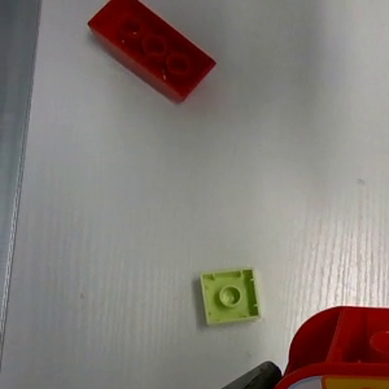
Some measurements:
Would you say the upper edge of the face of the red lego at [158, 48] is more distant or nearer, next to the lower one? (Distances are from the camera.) more distant
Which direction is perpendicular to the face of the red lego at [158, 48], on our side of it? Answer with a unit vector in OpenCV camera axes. [-0.09, -0.22, -0.97]
